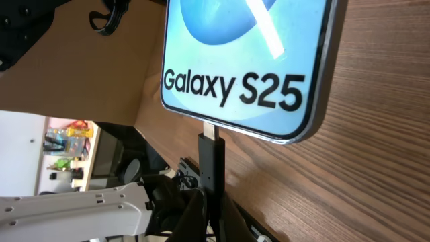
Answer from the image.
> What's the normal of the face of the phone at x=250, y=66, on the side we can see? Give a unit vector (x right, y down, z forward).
[-0.70, 0.02, -0.71]
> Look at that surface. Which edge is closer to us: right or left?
right
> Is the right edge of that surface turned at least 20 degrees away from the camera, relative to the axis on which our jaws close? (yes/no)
no
